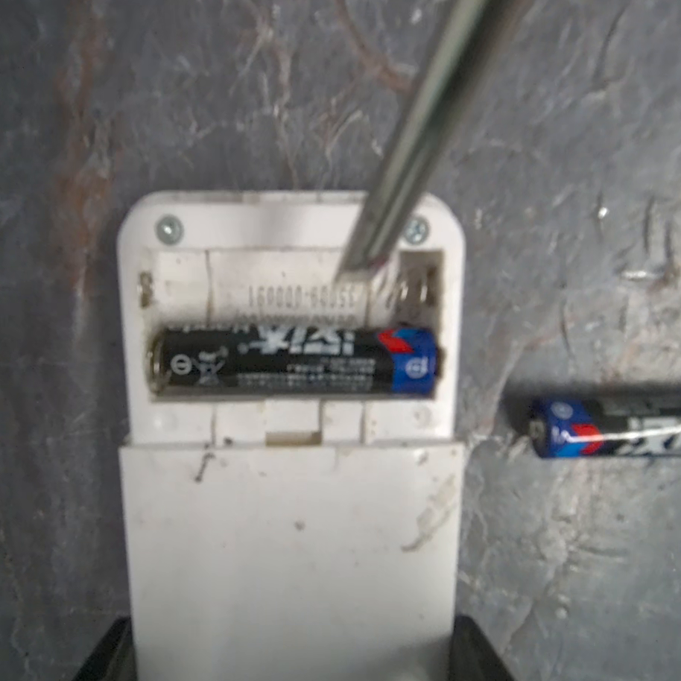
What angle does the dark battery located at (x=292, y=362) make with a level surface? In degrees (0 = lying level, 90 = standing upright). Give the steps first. Ends: left (x=148, y=359); right (x=438, y=365)
Axis, right to left (right, down, forward): (-0.99, -0.02, -0.11)
Up: (-0.01, 0.15, -0.99)
Result: 7°
